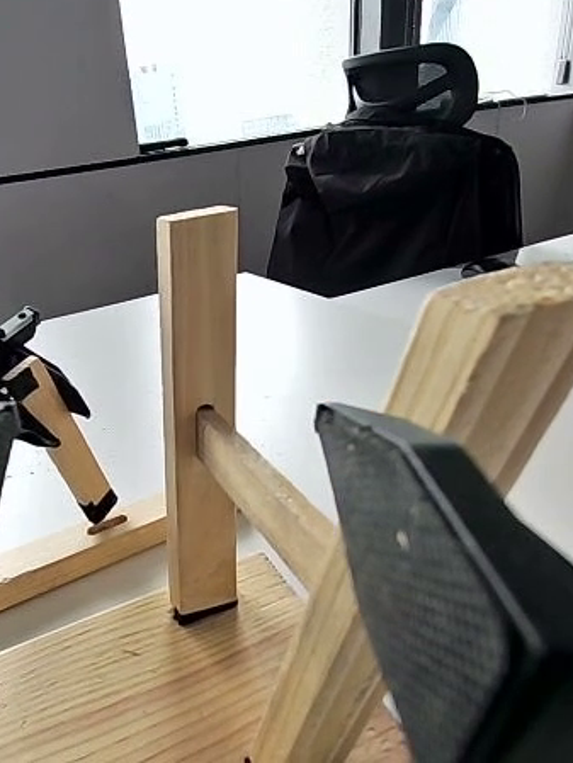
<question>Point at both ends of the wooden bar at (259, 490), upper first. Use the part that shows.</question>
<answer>(193, 417) and (332, 571)</answer>
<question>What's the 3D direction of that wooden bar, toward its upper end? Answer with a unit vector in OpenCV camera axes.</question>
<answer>(-0.54, -0.39, 0.75)</answer>
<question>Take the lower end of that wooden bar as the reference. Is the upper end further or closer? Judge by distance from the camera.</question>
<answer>further</answer>
